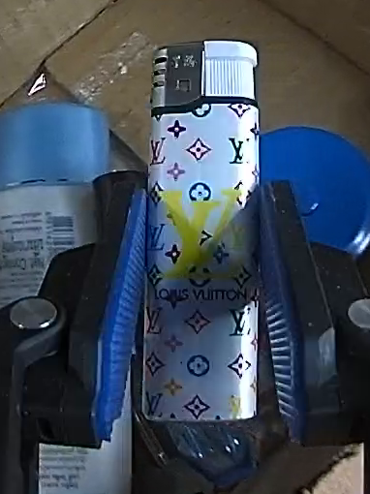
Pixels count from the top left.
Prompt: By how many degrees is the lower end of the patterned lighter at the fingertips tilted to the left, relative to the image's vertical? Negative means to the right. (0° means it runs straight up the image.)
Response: 2

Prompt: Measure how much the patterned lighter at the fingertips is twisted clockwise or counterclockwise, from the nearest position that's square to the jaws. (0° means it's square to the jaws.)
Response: 2° clockwise.

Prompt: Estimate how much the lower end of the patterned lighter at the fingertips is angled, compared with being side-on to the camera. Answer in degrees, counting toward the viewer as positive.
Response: 2

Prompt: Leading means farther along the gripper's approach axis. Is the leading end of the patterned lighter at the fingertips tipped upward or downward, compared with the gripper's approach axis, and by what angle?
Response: 55° upward.

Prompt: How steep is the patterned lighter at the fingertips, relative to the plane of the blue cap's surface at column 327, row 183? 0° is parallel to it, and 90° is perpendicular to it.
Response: 14°.

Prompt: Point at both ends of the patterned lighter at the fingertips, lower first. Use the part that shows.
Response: column 199, row 423 and column 210, row 41

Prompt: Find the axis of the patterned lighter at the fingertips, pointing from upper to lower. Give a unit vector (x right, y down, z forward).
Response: x=-0.03, y=1.00, z=-0.01

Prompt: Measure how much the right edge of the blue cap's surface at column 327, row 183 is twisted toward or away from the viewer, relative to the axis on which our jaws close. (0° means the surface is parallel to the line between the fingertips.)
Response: 4° toward the viewer.

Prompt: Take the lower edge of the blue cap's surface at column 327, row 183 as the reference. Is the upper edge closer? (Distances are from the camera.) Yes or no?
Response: No.

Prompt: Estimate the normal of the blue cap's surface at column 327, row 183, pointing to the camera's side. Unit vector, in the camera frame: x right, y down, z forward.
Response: x=-0.09, y=-0.26, z=-0.96

